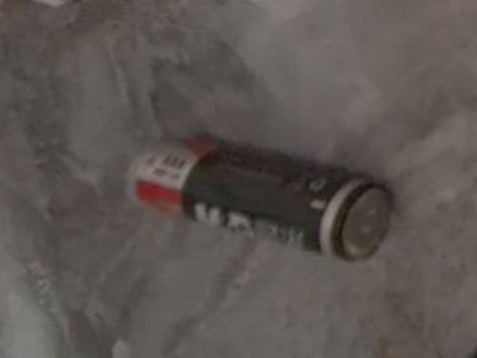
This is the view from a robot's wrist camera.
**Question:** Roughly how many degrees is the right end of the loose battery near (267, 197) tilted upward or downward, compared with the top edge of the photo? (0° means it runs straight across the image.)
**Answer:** Downward by 15 degrees.

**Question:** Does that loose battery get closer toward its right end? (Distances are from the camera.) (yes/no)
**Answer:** Yes.

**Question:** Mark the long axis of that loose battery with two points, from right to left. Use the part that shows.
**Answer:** (388, 230) and (133, 161)

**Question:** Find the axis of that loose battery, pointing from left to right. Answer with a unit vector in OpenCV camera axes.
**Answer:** x=0.68, y=0.25, z=-0.69

